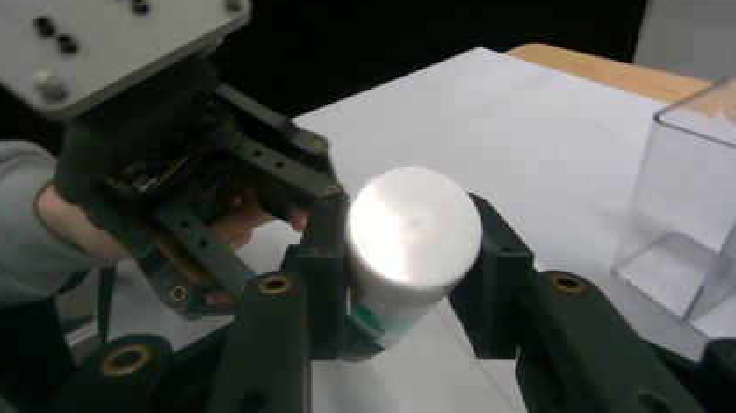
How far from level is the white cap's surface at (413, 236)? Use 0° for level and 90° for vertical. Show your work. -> Normal (right, down, forward): x=0.04, y=-0.46, z=-0.88
Up: x=-0.19, y=-0.75, z=-0.63
Result: 26 degrees.
